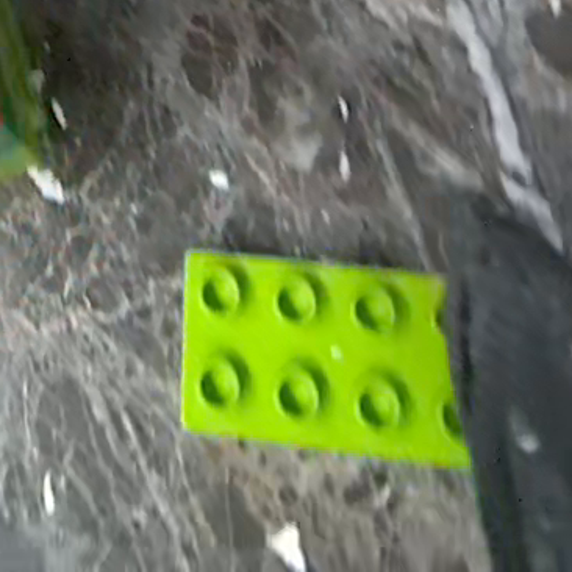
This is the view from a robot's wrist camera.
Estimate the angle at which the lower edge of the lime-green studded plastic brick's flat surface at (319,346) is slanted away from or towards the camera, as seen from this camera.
2 degrees towards.
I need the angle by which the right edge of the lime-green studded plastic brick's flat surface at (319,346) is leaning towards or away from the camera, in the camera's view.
2 degrees away.
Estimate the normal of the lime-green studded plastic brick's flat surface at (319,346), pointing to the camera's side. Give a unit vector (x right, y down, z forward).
(0.00, -0.07, -1.00)
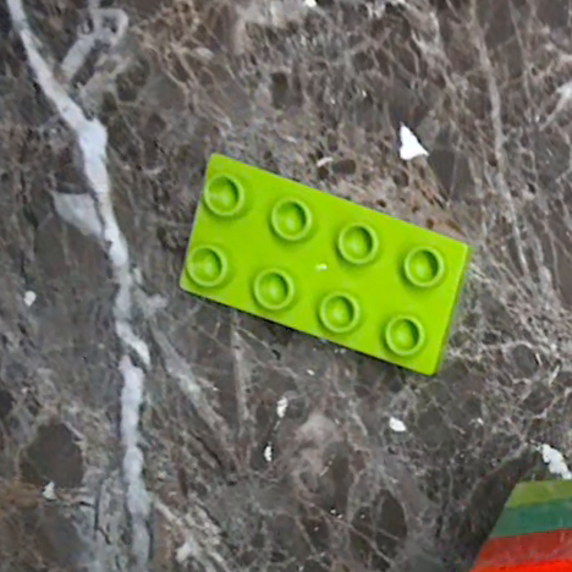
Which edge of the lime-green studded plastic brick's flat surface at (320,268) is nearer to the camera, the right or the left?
Right.
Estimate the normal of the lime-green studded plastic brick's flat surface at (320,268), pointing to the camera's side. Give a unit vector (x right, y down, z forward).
(-0.38, -0.01, -0.92)
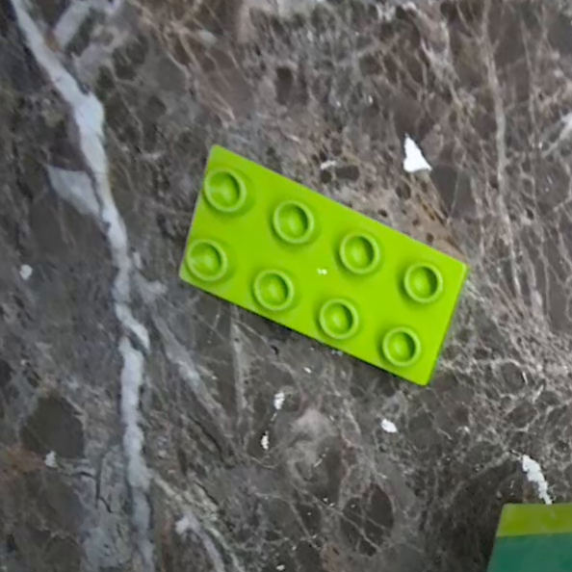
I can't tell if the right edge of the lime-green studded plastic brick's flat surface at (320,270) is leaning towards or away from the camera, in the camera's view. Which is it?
Towards.
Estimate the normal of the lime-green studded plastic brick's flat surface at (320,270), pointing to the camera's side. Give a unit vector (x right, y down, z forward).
(-0.37, 0.02, -0.93)
